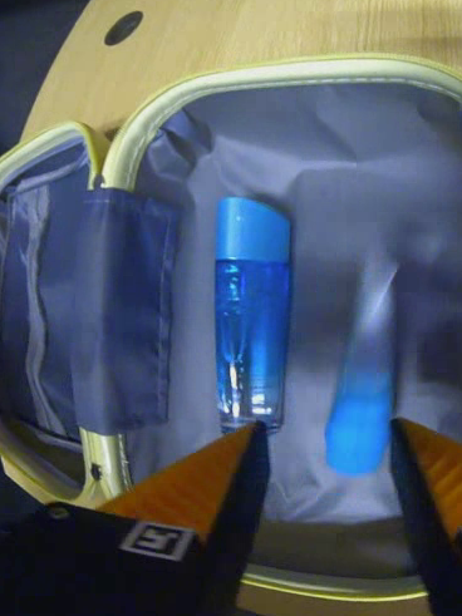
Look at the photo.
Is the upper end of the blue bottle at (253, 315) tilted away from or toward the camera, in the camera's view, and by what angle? 8 degrees toward the camera
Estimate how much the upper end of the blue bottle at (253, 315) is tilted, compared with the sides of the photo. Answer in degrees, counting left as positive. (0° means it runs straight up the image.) -2
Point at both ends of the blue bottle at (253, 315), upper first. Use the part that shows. (260, 198) and (250, 432)
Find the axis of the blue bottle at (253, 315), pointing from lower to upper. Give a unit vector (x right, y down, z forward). [0.04, -0.99, -0.10]
